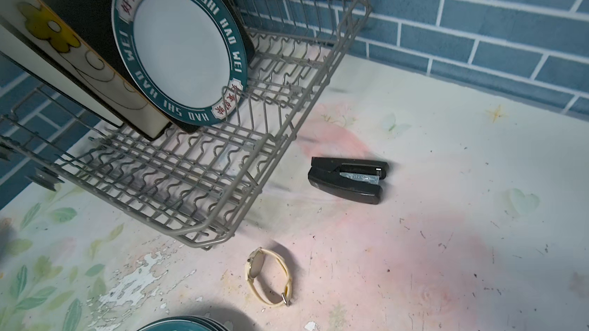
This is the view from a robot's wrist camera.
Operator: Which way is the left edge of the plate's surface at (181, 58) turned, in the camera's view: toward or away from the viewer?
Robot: toward
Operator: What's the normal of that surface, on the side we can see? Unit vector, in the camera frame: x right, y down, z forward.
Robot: (0.62, 0.25, -0.75)
